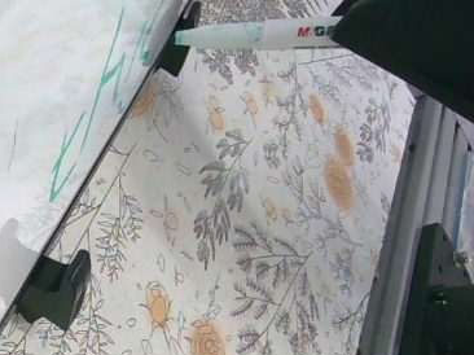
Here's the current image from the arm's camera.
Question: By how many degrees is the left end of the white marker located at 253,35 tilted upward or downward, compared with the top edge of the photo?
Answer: Down by 2 degrees

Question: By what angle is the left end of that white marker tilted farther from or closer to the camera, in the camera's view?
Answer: Farther by 4 degrees

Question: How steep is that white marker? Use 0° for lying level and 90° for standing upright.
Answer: 53 degrees

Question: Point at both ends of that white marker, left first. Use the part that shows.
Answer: 174,38 and 342,32

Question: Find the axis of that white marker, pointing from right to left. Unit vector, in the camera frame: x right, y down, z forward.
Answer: [-0.99, -0.13, 0.05]

